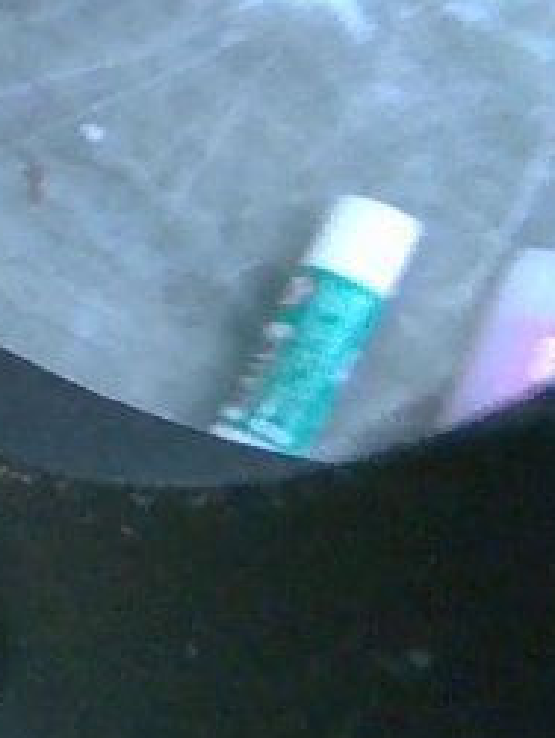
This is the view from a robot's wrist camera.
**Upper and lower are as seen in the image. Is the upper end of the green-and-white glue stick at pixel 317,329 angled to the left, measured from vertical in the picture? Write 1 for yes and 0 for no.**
0

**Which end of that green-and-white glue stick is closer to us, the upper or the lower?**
The lower end.

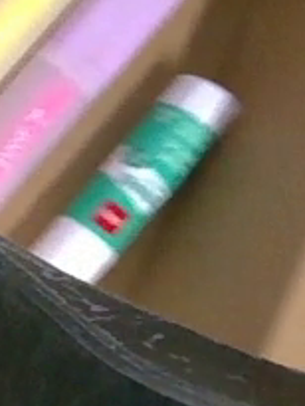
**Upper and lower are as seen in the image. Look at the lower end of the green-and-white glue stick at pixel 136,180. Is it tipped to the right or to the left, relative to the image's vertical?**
To the left.

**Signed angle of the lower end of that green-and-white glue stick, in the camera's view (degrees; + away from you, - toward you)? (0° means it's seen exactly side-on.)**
-15

